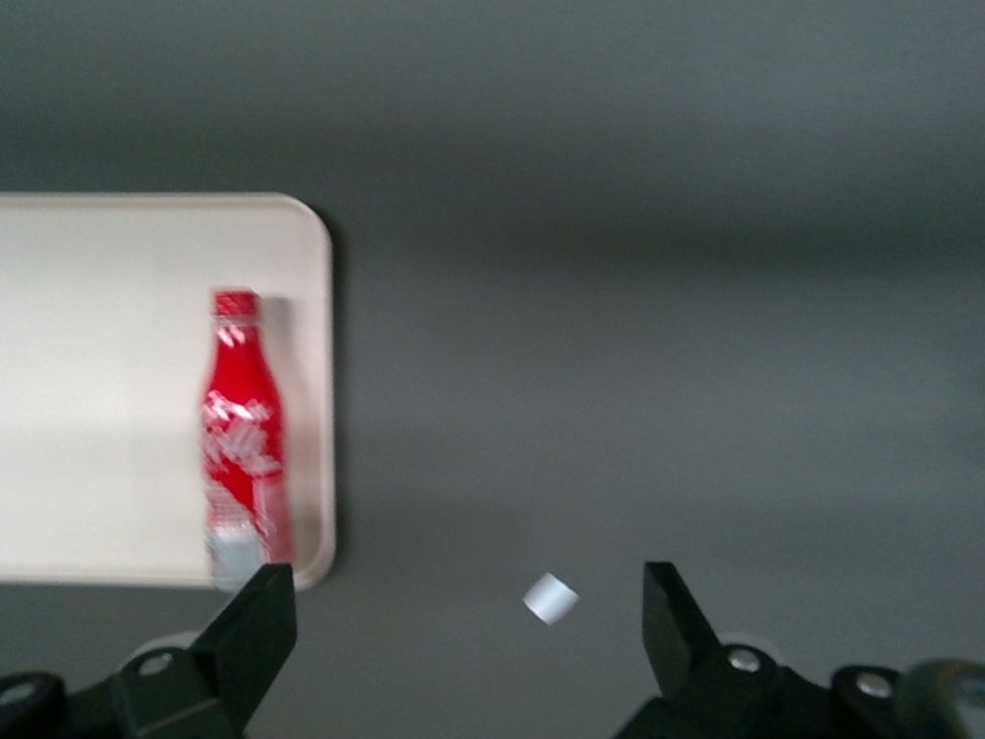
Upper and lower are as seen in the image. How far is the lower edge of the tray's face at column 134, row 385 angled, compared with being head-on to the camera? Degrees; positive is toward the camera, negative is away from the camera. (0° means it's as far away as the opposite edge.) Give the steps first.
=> Normal (right, down, forward): x=-0.03, y=0.04, z=-1.00
Result: -4
